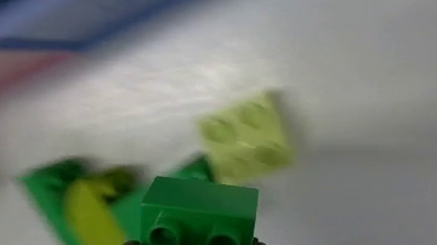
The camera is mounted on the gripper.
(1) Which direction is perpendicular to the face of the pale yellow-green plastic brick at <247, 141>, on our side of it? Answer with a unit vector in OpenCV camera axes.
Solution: (-0.21, 0.05, -0.98)
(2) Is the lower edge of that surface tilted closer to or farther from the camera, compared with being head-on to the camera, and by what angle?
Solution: 5° farther.
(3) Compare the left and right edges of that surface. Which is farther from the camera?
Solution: Left.
